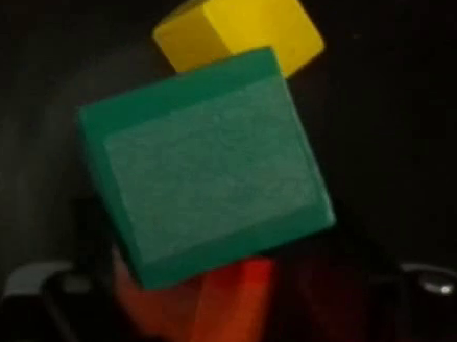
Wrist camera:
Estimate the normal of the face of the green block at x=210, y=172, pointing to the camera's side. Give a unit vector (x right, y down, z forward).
(0.21, -0.06, -0.98)
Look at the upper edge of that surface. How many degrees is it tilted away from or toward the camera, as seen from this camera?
3 degrees away
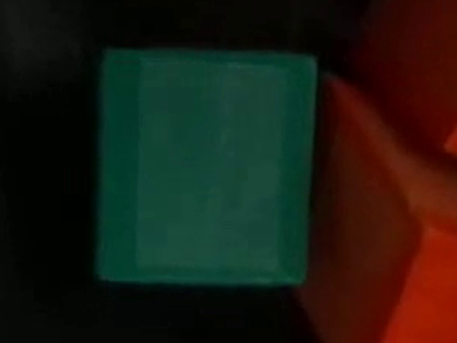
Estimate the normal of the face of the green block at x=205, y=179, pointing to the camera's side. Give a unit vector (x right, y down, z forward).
(0.10, 0.10, -0.99)
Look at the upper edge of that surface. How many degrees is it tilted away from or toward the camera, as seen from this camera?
6 degrees toward
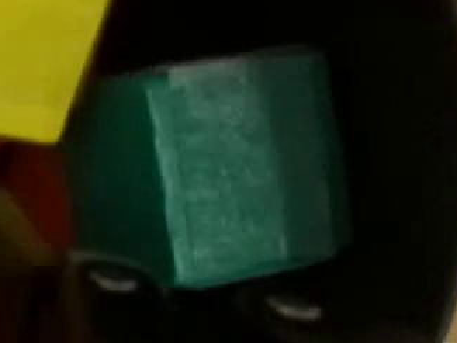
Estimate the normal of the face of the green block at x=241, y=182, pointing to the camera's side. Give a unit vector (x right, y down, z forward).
(0.66, 0.09, -0.75)
